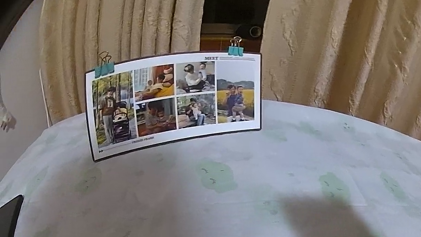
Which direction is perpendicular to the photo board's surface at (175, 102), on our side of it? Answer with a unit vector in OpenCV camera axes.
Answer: (0.25, 0.05, -0.97)
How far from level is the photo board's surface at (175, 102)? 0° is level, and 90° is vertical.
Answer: 72 deg.
